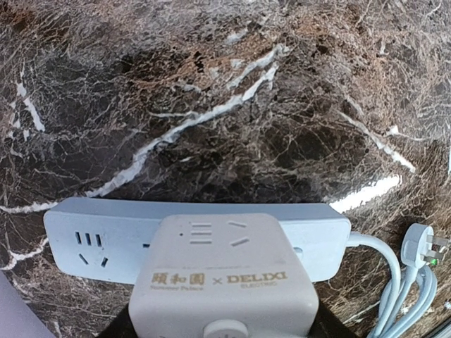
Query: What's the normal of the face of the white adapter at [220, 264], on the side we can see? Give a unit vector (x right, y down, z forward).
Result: [0.01, -0.96, -0.28]
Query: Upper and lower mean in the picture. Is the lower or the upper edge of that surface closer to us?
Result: the lower edge
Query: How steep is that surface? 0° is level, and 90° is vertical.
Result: 89°
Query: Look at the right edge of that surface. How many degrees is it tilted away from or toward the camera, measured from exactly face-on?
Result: 1° away from the camera
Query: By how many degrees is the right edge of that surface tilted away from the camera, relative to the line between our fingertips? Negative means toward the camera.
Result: 2
